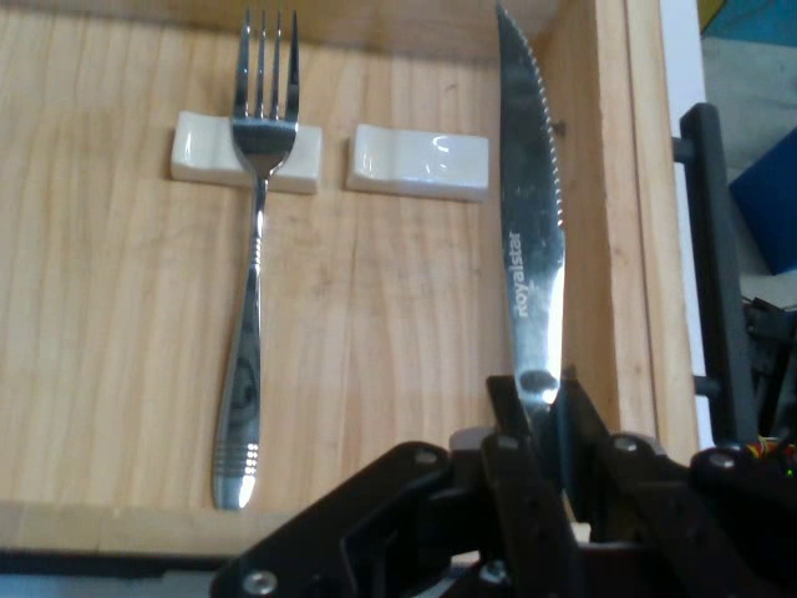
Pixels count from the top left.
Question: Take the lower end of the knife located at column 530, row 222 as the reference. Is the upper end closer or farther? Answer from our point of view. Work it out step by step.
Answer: Ends: upper column 517, row 2; lower column 544, row 428
Axis, lower to upper (right, down, forward): [-0.01, -0.96, 0.29]
Result: farther

